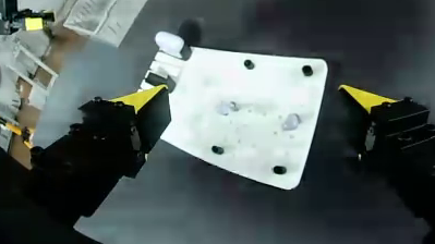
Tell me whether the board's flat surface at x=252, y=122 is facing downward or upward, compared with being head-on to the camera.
Up
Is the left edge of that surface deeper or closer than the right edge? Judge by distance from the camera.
Deeper
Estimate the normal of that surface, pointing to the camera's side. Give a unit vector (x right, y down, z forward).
(-0.51, -0.26, -0.82)
